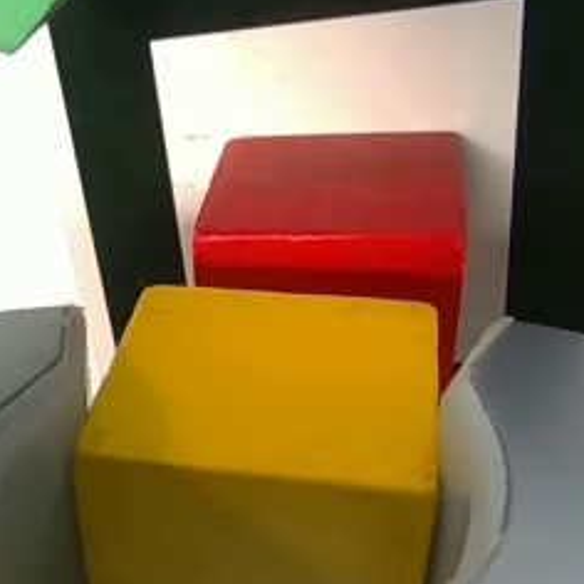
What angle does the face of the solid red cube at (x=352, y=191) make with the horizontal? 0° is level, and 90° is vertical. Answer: 88 degrees
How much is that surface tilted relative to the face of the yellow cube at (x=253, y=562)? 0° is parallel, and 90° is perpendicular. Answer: 88 degrees
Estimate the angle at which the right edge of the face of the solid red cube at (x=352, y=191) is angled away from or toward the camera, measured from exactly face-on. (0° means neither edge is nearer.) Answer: 1 degree toward the camera
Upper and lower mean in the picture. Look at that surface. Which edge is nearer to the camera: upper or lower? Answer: the lower edge
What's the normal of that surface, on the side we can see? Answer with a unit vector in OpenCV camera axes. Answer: [-0.02, -0.88, -0.48]
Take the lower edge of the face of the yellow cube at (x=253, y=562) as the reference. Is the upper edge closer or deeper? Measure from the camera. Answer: closer
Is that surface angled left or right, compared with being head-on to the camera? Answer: left
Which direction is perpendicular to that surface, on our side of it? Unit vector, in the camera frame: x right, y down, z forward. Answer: [-0.11, 0.44, -0.89]
